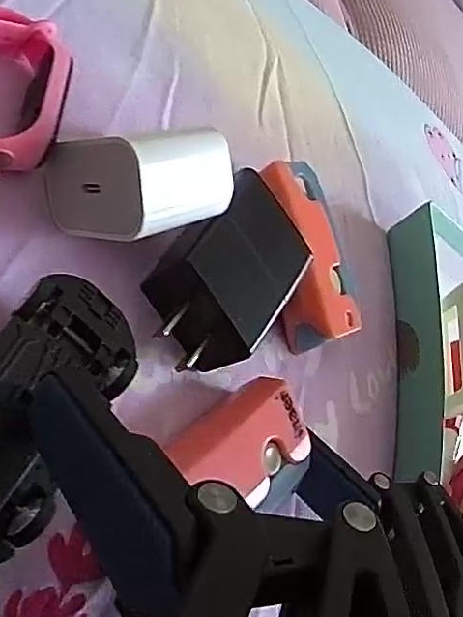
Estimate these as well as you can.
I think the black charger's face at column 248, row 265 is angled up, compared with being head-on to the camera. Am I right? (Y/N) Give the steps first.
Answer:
Normal (right, down, forward): (0.68, -0.22, -0.70)
Result: Y
